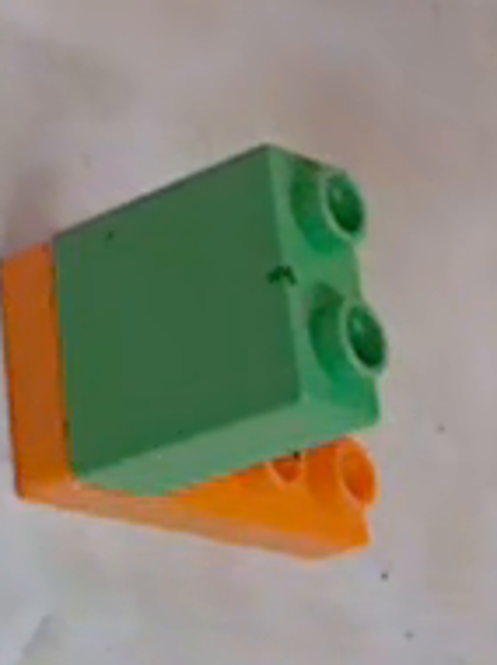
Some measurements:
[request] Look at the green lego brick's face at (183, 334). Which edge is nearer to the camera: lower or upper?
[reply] The lower edge
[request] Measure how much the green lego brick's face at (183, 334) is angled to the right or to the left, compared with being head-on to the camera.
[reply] To the left by 42 deg
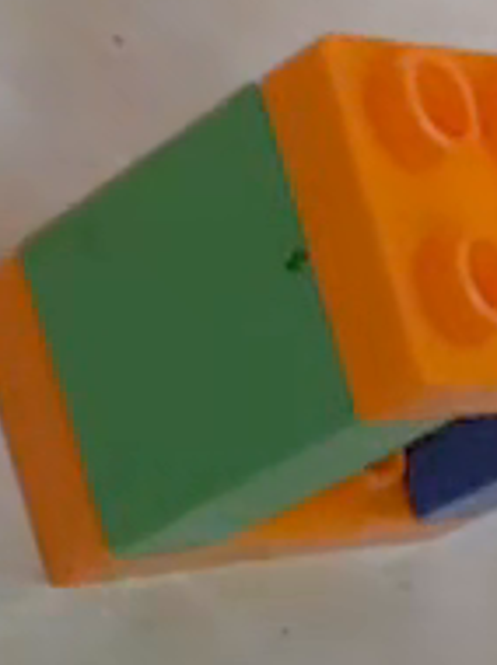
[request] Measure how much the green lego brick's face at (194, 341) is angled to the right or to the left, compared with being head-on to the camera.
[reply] To the left by 48 deg
